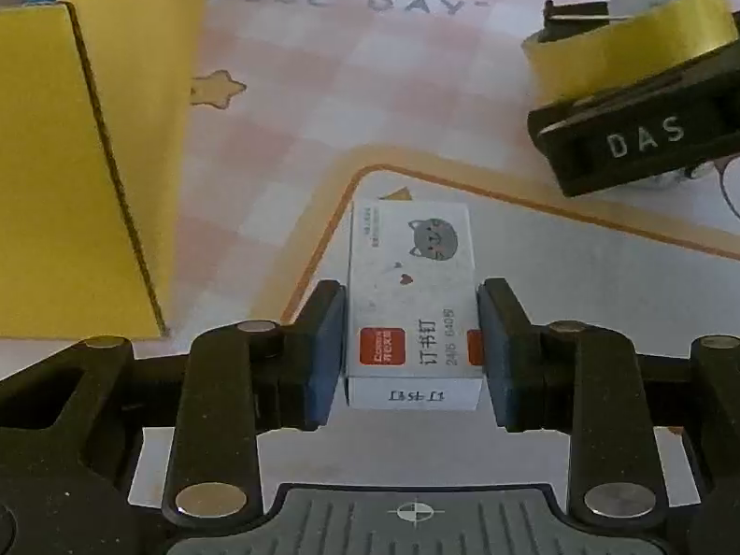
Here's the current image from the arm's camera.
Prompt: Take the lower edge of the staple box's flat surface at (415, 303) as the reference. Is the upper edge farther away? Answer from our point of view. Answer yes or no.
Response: yes

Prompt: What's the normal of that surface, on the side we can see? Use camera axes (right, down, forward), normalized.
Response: x=-0.02, y=-0.69, z=-0.73

